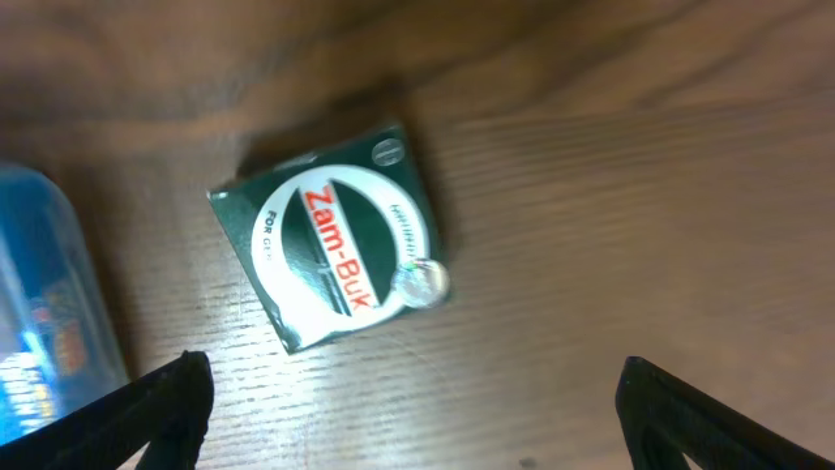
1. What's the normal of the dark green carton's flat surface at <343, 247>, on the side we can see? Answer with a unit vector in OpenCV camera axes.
(0.10, 0.25, -0.96)
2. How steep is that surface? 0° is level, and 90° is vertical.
1°.
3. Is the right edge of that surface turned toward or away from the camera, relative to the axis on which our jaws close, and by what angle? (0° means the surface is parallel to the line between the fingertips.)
5° away from the camera.
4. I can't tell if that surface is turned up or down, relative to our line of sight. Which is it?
Down.
